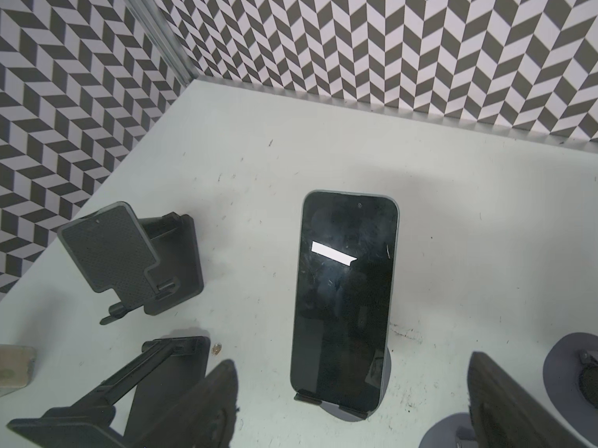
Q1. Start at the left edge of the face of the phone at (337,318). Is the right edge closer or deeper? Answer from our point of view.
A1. Closer

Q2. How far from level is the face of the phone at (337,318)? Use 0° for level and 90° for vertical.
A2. 30°

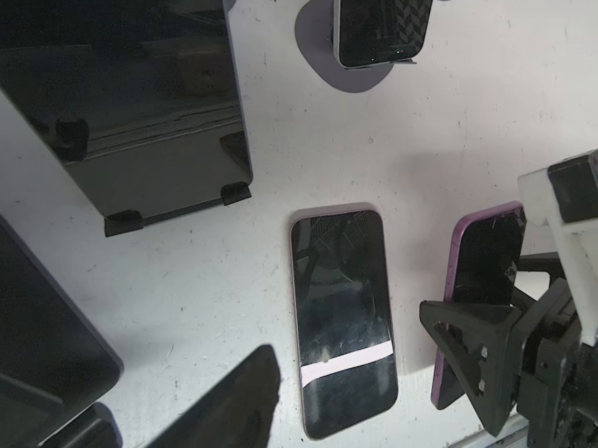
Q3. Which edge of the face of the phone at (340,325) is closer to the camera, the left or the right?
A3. The left edge

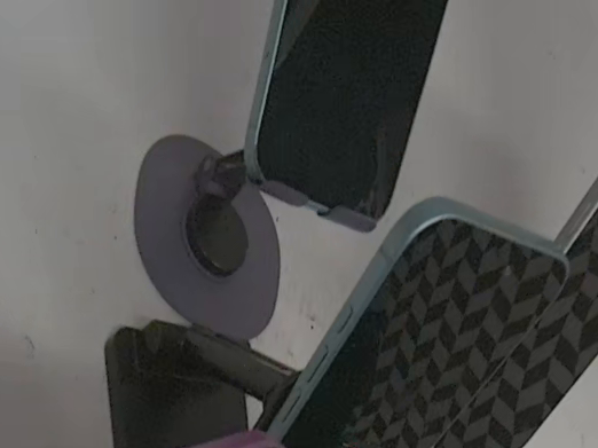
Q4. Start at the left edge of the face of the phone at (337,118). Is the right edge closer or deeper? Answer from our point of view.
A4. Deeper

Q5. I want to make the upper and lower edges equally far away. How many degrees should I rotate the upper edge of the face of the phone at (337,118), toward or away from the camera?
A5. Turn it away from the camera by 2°

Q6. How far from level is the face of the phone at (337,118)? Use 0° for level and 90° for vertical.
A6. 34°

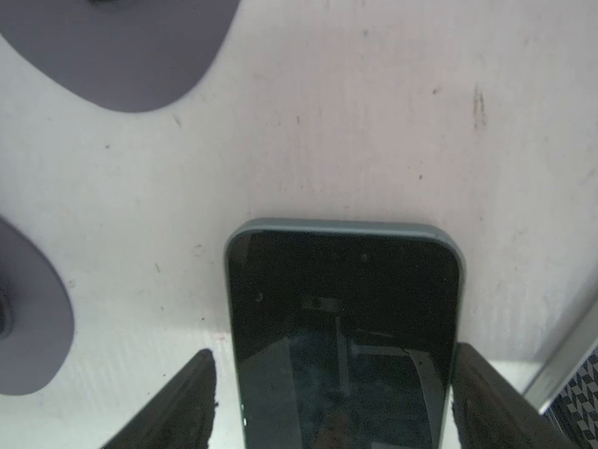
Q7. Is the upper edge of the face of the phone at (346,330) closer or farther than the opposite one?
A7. Closer

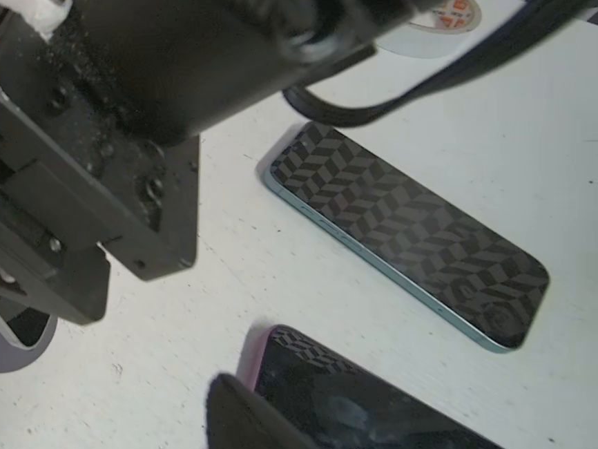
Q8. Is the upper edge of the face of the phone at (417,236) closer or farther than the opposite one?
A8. Farther

